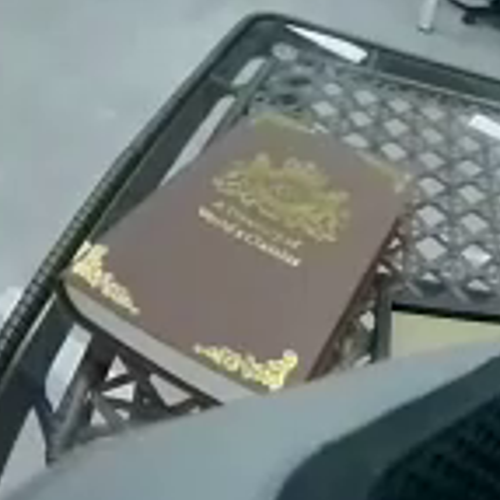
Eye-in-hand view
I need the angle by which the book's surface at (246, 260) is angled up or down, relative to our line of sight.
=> up by 38°
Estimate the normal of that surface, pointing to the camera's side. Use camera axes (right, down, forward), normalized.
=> [0.03, -0.63, -0.77]
